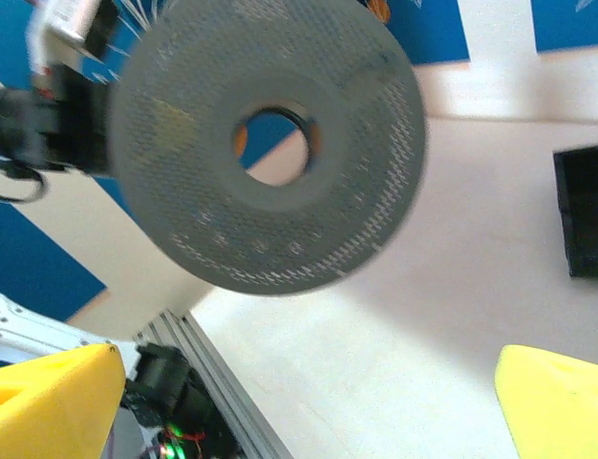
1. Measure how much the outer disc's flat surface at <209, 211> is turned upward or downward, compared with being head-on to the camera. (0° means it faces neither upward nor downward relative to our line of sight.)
down by 6 degrees
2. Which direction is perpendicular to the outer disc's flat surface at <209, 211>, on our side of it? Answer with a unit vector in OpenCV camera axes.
(0.10, 0.14, -0.98)
